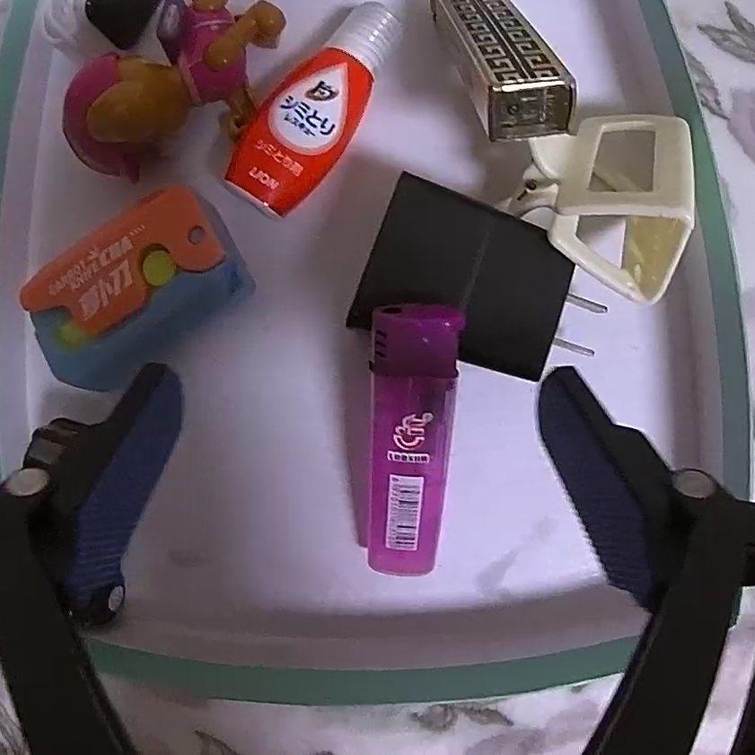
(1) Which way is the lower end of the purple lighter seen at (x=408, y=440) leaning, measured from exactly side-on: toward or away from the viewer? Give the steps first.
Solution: Ends: lower (x=399, y=574); upper (x=415, y=304)
Axis, upper to lower (right, down, forward): x=-0.02, y=0.89, z=0.45
Result: away from the viewer
